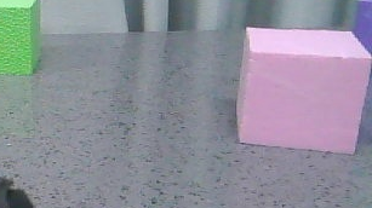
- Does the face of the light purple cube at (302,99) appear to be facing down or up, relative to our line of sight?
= down
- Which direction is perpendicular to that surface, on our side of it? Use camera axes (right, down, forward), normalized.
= (-0.05, 0.35, -0.93)
